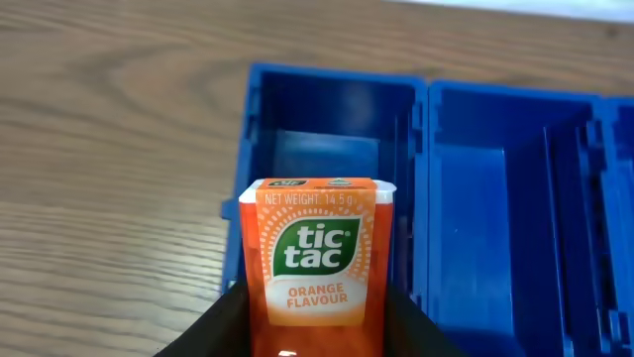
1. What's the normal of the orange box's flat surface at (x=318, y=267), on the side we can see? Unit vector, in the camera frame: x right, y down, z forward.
x=-0.03, y=0.16, z=-0.99
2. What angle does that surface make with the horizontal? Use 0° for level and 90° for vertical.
24°
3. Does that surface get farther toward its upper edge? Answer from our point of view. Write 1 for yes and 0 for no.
0
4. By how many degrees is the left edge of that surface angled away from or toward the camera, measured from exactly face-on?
2° away from the camera
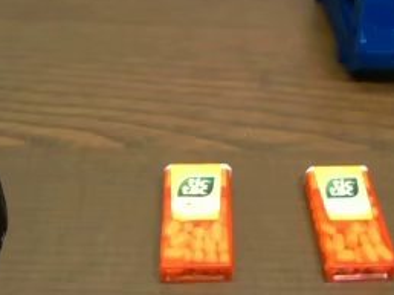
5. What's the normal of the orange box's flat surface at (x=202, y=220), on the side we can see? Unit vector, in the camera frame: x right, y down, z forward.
x=0.01, y=-0.65, z=-0.76
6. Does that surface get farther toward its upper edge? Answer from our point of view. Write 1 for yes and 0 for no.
1
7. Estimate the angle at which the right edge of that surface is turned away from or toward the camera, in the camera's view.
1° away from the camera
